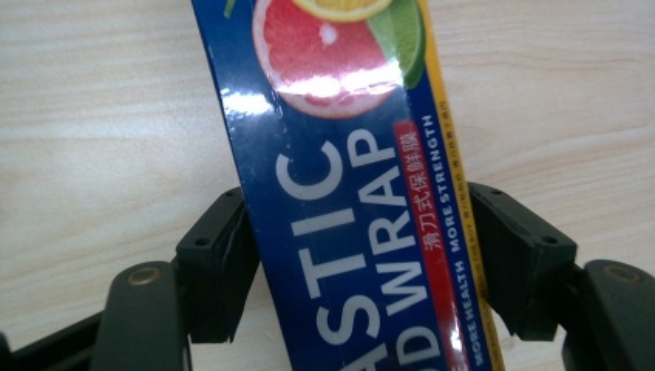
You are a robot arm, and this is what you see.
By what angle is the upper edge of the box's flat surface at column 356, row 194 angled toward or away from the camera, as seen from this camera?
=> Toward the camera by 4 degrees.
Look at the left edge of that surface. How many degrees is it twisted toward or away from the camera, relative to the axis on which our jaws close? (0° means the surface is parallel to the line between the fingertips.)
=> Toward the camera by 1 degree.
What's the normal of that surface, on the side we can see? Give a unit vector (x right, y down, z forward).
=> x=0.02, y=0.04, z=-1.00
